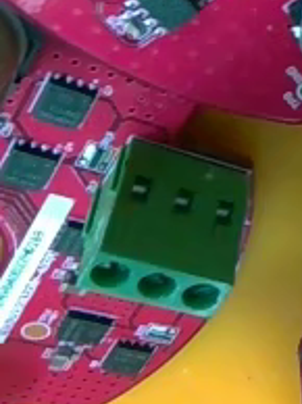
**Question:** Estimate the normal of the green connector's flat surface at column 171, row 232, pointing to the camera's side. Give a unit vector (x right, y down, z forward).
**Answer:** x=0.35, y=-0.37, z=-0.86

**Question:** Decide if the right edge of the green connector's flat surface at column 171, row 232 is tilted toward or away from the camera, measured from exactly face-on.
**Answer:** away

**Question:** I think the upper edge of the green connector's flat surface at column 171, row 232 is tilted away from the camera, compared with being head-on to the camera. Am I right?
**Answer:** yes

